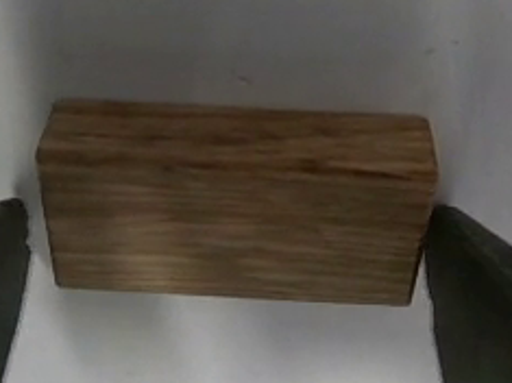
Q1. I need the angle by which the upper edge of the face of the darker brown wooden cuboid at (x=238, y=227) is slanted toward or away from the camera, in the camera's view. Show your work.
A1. Normal (right, down, forward): [-0.04, 0.66, -0.75]
Result: 44° toward the camera

